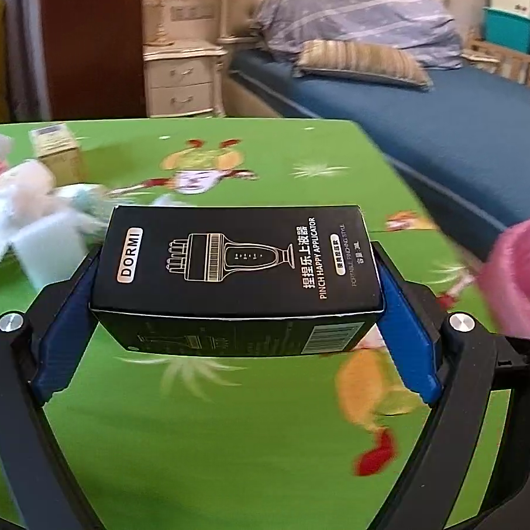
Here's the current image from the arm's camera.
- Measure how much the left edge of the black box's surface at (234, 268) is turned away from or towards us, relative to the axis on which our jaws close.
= Away from us by 1°
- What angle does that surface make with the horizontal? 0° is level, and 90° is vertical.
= 19°
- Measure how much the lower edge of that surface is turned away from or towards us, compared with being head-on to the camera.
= Towards us by 27°
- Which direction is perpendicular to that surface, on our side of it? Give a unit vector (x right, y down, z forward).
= [0.05, -0.47, -0.88]
